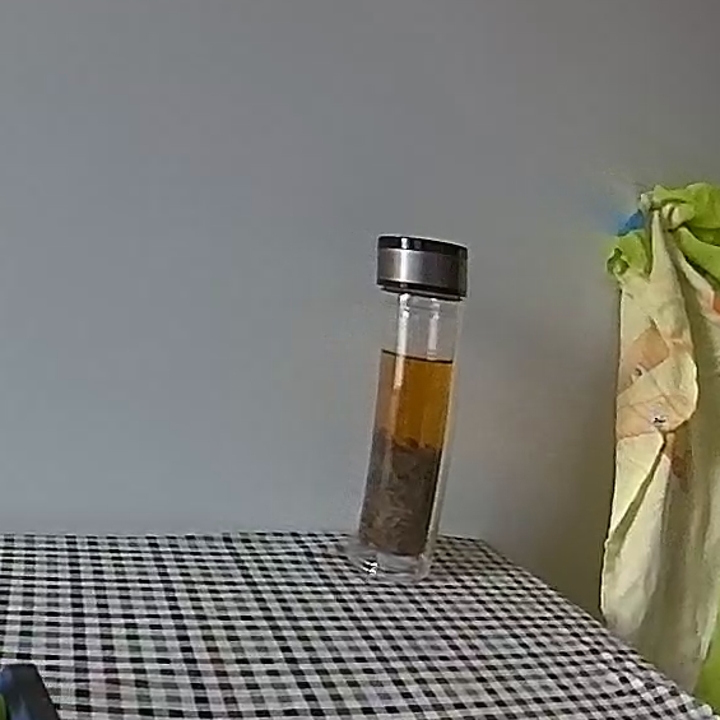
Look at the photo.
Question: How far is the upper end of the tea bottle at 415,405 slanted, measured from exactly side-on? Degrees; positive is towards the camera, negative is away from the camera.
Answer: 8

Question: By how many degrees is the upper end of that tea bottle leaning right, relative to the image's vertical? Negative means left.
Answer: 7

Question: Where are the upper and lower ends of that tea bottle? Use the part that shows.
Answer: 427,237 and 388,572

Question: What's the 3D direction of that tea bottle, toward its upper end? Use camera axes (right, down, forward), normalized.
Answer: (0.11, -0.99, -0.09)

